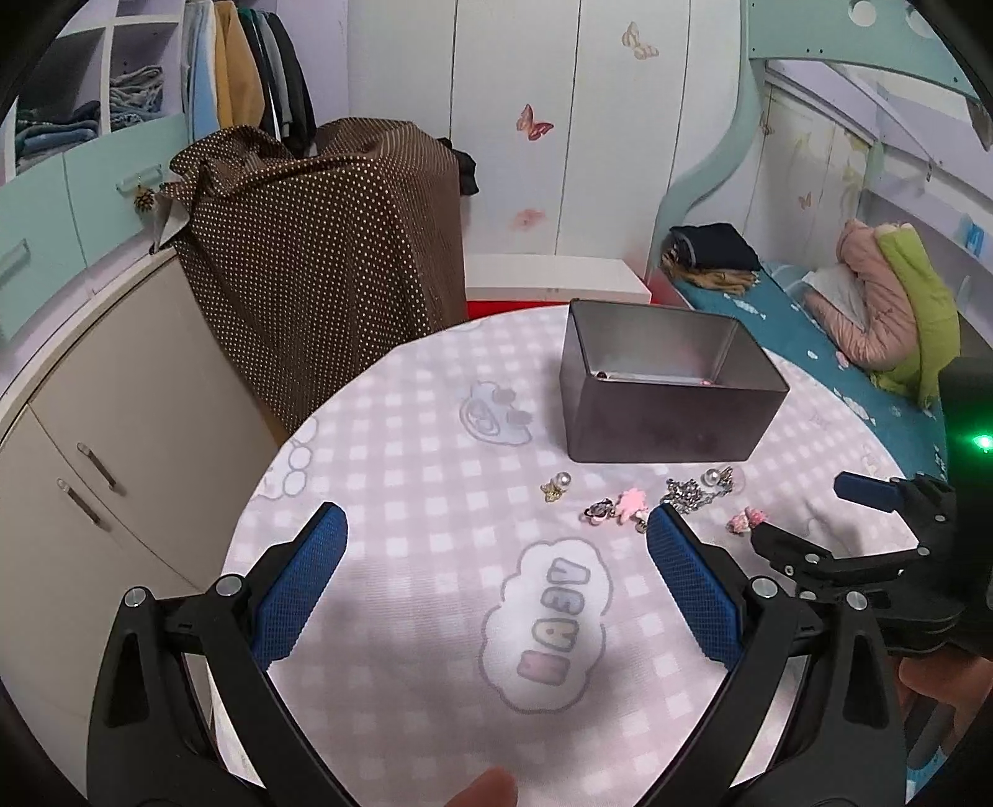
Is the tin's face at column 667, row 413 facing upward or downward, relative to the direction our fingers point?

Downward.

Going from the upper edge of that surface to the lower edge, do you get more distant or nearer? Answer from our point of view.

More distant.

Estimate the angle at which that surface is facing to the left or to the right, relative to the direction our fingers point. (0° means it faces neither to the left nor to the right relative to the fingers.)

3° to the left.

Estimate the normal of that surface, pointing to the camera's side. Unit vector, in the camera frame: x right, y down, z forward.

x=-0.05, y=0.67, z=-0.74

